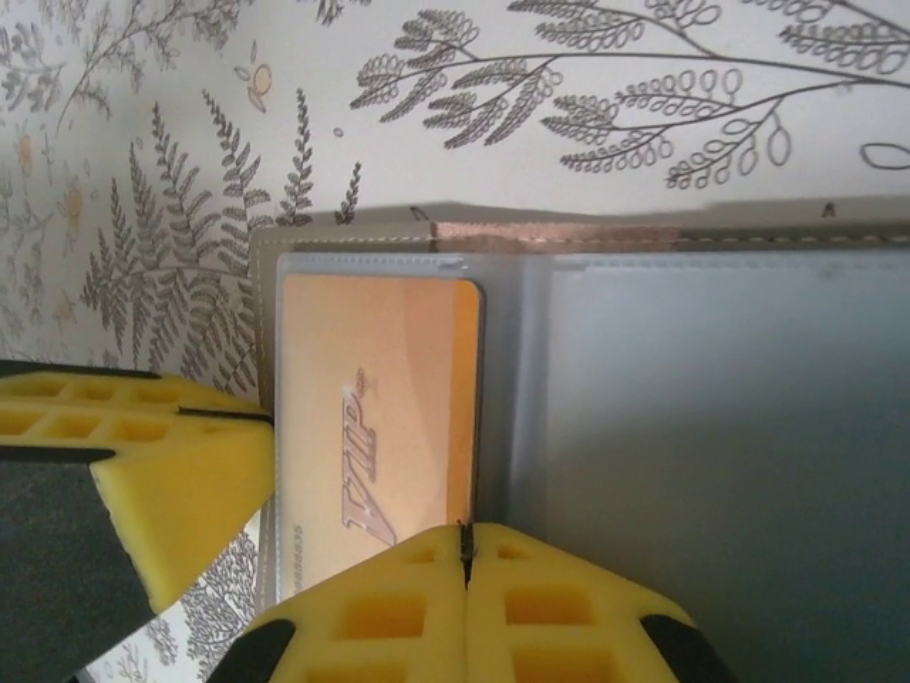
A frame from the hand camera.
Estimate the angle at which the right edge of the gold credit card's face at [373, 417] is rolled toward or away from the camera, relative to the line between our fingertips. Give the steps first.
Normal (right, down, forward): (-0.66, 0.05, -0.75)
Line between the fingertips: (1.00, -0.02, -0.01)
Result: toward the camera by 41°
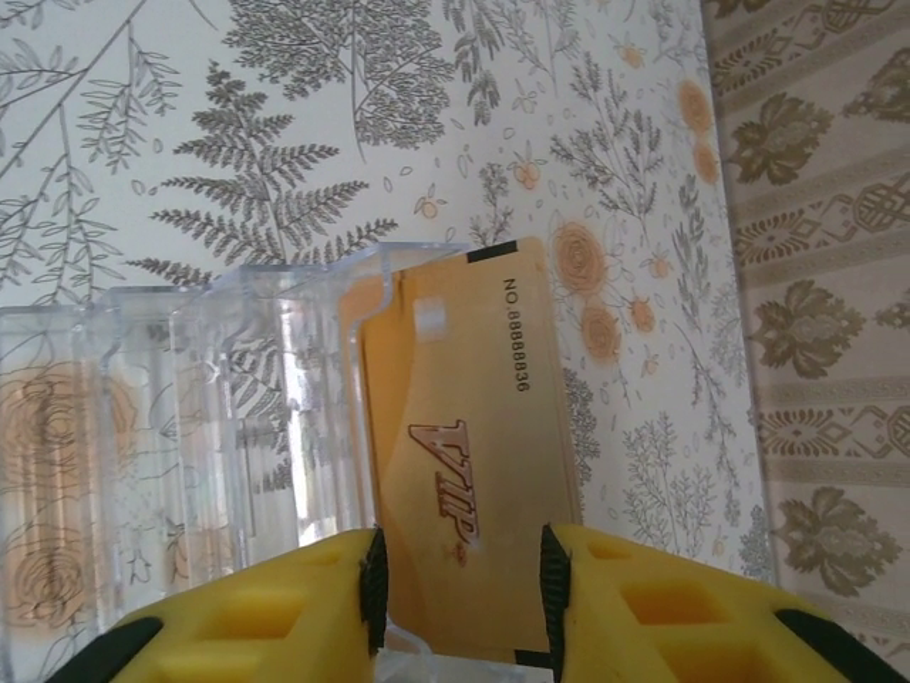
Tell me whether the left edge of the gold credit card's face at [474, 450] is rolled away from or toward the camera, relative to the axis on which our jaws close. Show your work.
Normal (right, down, forward): (-0.40, -0.03, -0.92)
Line between the fingertips: (1.00, -0.02, -0.01)
Result: away from the camera
